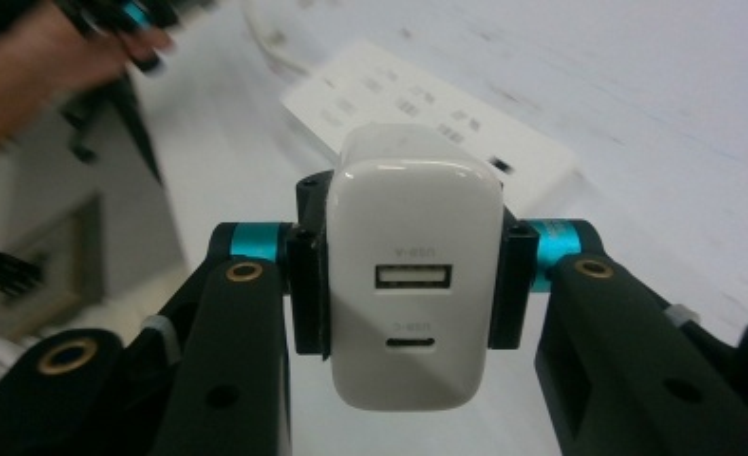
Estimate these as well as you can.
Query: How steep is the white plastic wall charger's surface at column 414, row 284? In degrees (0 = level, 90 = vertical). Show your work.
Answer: Normal (right, down, forward): x=0.01, y=0.33, z=-0.94
Up: x=-0.32, y=-0.51, z=-0.80
Result: 55°
